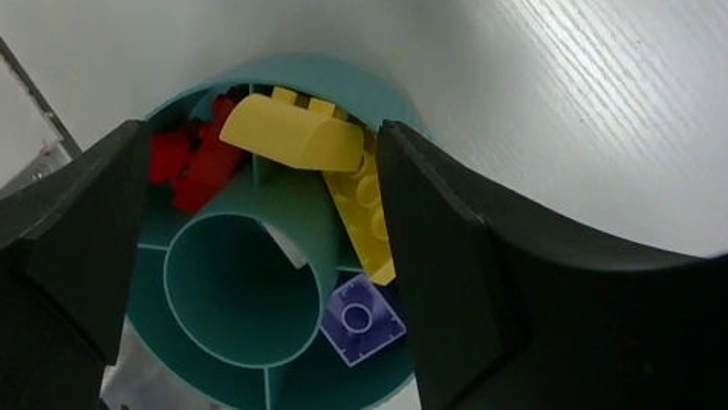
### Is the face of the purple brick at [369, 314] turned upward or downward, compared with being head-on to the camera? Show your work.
Normal (right, down, forward): [-0.12, 0.28, -0.95]
Result: downward

